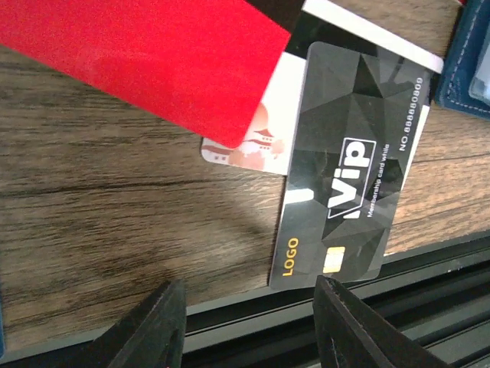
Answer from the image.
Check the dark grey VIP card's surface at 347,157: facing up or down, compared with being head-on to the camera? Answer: down
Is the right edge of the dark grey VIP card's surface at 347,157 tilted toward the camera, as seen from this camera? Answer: no
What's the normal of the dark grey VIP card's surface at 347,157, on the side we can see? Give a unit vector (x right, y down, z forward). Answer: (0.36, 0.26, -0.90)
